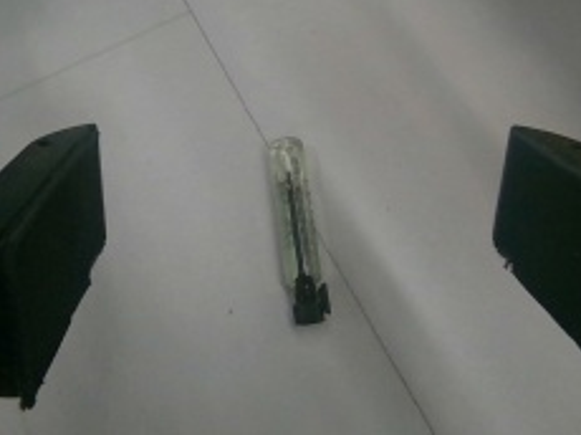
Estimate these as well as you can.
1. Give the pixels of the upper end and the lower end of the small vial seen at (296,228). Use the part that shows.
(283,138) and (310,323)
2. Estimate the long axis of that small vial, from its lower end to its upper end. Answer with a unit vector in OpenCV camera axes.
(-0.13, -0.94, 0.32)
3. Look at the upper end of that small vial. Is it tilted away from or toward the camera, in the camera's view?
away from the camera
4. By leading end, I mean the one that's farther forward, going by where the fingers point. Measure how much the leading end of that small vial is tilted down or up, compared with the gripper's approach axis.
up by 44°
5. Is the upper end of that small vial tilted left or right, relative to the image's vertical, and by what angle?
left by 8°
